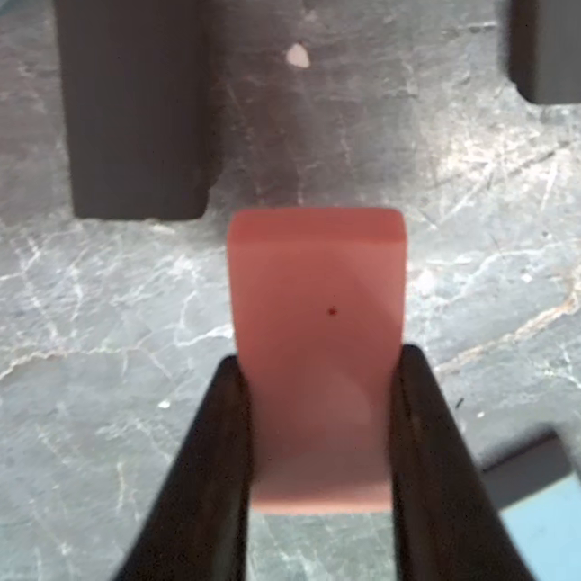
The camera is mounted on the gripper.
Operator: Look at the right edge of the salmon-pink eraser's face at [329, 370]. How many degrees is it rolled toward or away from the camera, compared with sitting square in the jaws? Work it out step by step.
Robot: Normal (right, down, forward): (-0.05, 0.54, -0.84)
Line between the fingertips: (1.00, 0.00, -0.05)
Result: 0°.
